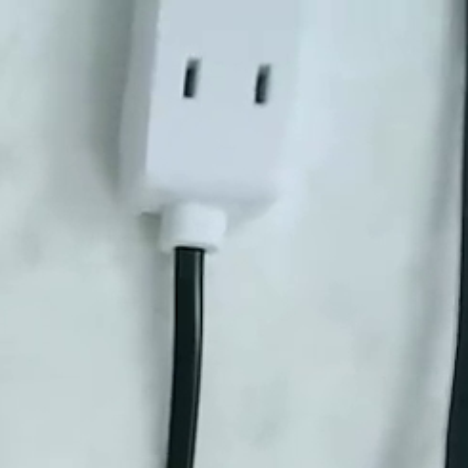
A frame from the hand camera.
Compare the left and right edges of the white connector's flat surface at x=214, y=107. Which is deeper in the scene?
right

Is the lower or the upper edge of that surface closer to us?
lower

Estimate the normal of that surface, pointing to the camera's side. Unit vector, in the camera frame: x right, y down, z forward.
(0.27, -0.19, -0.94)

